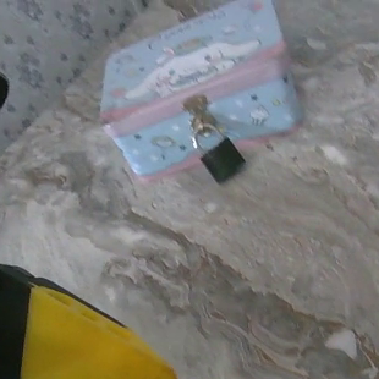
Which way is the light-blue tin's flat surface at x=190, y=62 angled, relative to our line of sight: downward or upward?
upward
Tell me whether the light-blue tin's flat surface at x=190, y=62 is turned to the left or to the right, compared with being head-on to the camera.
to the left
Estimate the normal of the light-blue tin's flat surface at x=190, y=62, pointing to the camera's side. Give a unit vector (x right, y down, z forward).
(-0.38, -0.68, -0.63)
